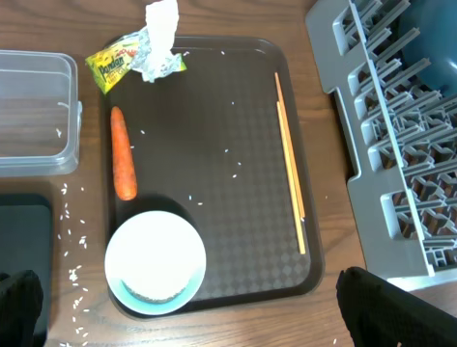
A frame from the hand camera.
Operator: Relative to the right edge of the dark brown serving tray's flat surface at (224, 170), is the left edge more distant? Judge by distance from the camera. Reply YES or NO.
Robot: NO
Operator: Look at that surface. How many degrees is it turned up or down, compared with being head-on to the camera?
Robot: Up by 15 degrees
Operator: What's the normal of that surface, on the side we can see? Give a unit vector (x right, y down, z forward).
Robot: [0.29, -0.24, -0.93]
